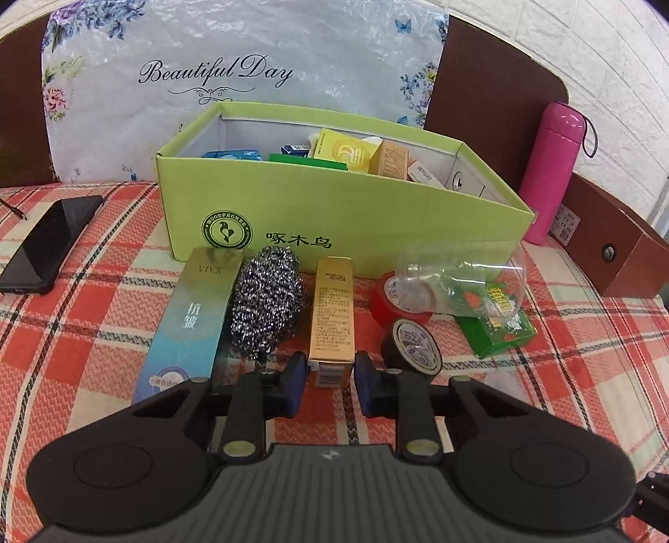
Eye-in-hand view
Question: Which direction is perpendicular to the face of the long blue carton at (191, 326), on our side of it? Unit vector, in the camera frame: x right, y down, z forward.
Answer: [0.16, -0.75, -0.65]

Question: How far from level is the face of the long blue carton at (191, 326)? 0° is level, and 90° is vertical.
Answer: 3°.

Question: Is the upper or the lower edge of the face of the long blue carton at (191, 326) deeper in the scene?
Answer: The upper edge.

